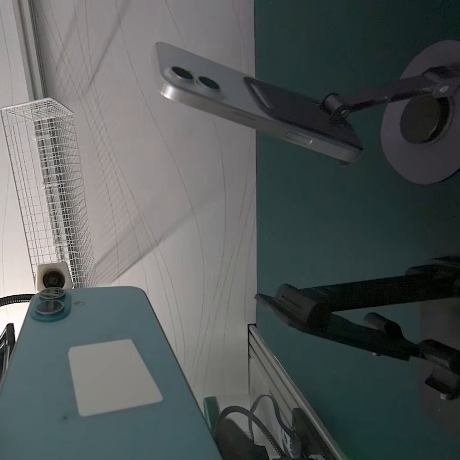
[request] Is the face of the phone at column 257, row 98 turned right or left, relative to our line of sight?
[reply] Right.
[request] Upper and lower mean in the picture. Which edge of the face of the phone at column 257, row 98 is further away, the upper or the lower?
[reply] The upper edge.
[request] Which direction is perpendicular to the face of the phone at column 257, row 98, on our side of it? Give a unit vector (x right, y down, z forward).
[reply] x=0.51, y=-0.65, z=-0.56
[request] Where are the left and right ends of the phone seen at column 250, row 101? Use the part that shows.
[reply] column 150, row 60 and column 364, row 149
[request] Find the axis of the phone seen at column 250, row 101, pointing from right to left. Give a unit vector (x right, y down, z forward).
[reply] x=-0.85, y=-0.34, z=-0.41
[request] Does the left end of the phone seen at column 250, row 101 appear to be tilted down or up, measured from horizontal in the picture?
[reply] Up.
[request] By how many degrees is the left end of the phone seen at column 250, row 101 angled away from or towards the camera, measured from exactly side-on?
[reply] Towards the camera by 20 degrees.
